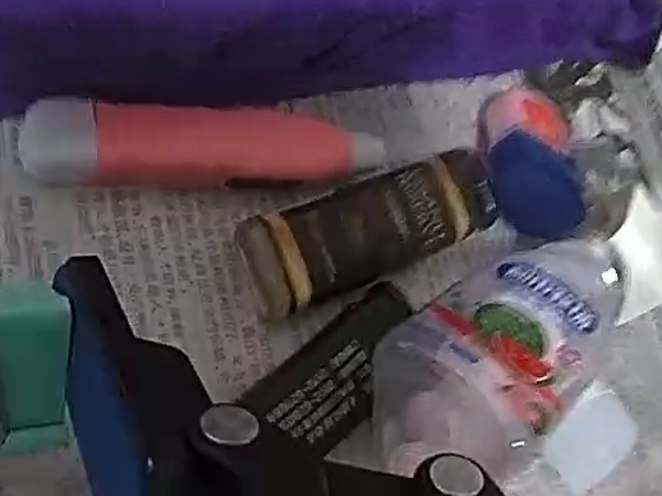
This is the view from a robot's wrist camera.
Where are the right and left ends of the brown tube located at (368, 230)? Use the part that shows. (487, 180) and (247, 275)
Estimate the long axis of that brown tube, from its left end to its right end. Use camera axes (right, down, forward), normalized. (0.72, -0.25, 0.64)
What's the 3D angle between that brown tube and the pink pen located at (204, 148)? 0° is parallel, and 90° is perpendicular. 15 deg.
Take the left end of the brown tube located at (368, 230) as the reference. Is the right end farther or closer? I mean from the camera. Farther.
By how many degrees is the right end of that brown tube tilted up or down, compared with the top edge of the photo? 22 deg up.
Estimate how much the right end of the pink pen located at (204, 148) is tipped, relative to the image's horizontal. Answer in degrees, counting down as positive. 2
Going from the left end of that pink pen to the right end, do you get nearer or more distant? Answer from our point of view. More distant.
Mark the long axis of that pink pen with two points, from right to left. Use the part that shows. (388, 153) and (19, 141)
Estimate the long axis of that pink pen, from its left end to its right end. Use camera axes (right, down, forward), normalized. (0.83, -0.02, 0.56)
